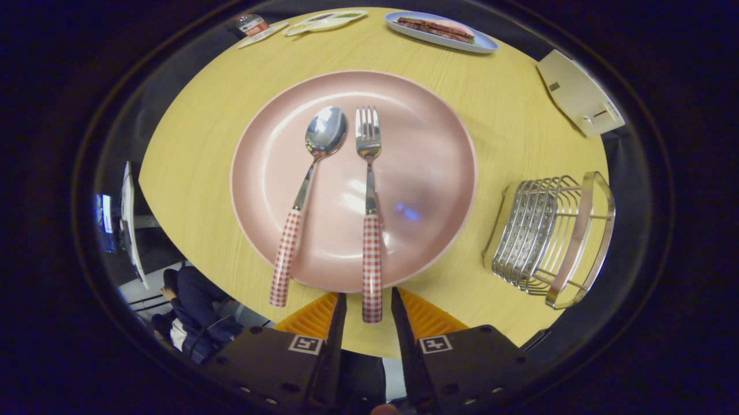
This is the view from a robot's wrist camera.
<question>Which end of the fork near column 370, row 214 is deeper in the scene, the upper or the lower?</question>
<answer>the upper end</answer>
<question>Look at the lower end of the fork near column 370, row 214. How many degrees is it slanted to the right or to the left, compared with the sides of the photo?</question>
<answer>1 deg to the right</answer>
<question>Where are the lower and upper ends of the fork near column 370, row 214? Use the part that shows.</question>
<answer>column 373, row 323 and column 368, row 106</answer>
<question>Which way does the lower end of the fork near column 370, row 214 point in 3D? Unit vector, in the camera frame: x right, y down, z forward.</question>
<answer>(0.02, 0.97, -0.23)</answer>
